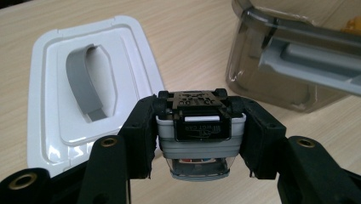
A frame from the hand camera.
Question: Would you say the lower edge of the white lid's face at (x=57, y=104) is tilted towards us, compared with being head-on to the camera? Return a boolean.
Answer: True

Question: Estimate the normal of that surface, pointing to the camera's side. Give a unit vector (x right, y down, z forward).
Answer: (-0.02, -0.47, -0.88)

